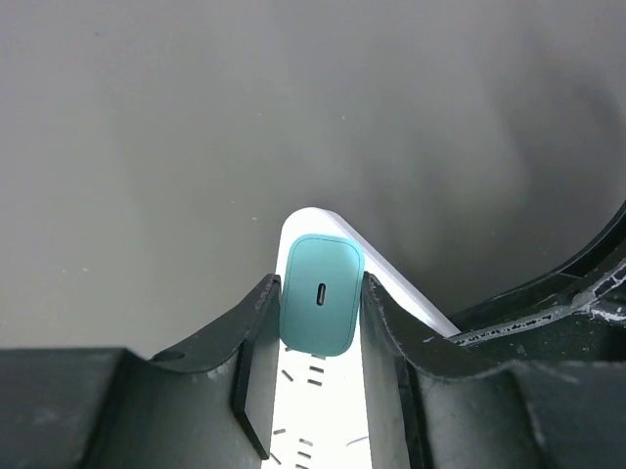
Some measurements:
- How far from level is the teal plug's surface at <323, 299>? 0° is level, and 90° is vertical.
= 4 degrees
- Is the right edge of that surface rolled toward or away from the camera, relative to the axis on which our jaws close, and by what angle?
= toward by 2 degrees
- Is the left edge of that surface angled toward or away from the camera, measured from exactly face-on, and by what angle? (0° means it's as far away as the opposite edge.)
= away by 3 degrees
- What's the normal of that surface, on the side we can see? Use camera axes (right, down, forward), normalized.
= (-0.07, -0.02, -1.00)
